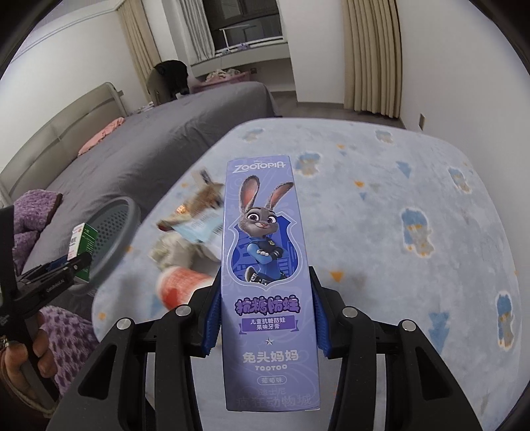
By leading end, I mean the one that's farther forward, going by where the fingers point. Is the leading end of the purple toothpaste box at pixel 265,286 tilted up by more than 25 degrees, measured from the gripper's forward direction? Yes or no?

yes

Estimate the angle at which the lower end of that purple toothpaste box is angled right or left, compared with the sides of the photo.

2 degrees right

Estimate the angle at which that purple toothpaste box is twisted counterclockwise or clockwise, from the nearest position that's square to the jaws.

3 degrees counterclockwise

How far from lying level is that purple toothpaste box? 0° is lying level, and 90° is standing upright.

13 degrees

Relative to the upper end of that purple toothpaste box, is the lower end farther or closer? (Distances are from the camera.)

closer

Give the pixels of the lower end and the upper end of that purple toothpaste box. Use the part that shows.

269,413 and 261,156

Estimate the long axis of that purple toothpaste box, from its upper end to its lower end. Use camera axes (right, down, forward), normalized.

(0.03, 0.86, -0.51)

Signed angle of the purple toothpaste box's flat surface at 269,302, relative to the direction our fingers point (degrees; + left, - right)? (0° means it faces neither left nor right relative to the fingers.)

6

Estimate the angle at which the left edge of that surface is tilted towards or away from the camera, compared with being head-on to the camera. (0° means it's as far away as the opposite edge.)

3 degrees away from the camera

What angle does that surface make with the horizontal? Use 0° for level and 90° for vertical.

14 degrees

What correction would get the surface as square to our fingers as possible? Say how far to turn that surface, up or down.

turn it 42 degrees down

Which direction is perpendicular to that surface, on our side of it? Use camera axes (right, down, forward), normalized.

(-0.08, -0.51, -0.86)

